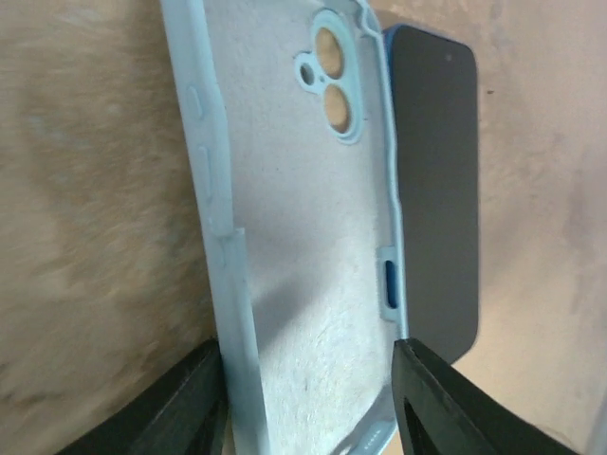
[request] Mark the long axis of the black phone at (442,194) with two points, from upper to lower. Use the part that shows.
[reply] (435,16) and (446,362)
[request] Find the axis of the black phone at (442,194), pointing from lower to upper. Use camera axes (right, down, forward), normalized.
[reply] [-0.09, -0.98, -0.16]
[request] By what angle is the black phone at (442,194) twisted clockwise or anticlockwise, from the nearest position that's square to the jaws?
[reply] anticlockwise by 4 deg
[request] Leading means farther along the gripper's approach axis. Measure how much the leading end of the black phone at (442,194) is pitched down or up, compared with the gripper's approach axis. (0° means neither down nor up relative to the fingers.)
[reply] up by 74 deg
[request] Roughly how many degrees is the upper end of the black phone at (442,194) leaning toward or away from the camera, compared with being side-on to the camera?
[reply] toward by 7 deg
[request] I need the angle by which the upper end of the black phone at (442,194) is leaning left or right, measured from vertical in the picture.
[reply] left by 2 deg
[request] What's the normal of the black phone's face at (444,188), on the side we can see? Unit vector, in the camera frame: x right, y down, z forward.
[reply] [0.67, 0.06, -0.74]
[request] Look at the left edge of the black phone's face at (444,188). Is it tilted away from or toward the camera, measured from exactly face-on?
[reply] toward
